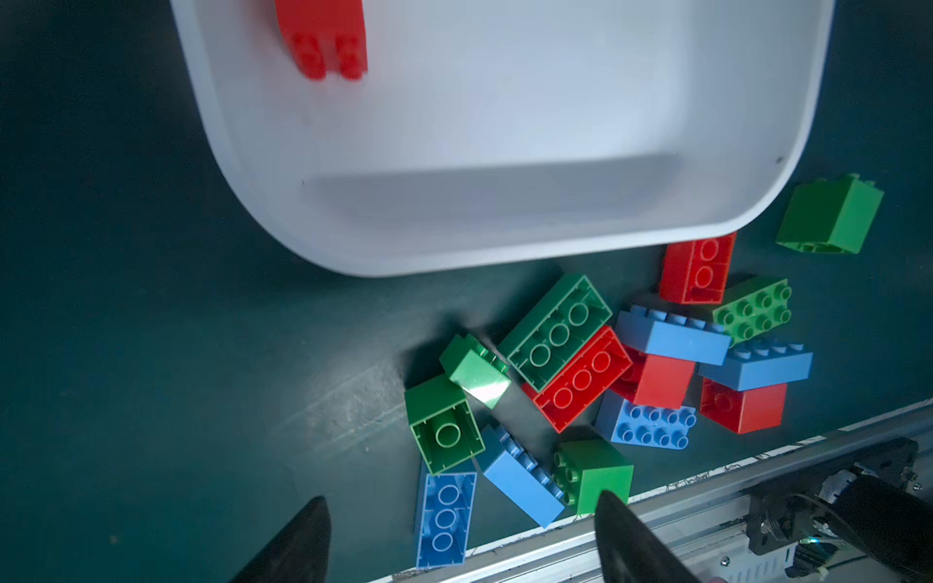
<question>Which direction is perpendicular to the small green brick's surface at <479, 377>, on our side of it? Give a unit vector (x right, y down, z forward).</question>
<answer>(0.22, 0.18, -0.96)</answer>
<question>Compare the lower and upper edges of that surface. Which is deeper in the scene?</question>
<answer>Lower.</answer>
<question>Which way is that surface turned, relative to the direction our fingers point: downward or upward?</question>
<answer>Up.</answer>
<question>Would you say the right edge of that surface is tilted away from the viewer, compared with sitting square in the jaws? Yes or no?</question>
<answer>Yes.</answer>
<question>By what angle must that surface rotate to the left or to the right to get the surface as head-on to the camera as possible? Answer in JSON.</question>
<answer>{"turn": "left", "degrees": 16}</answer>
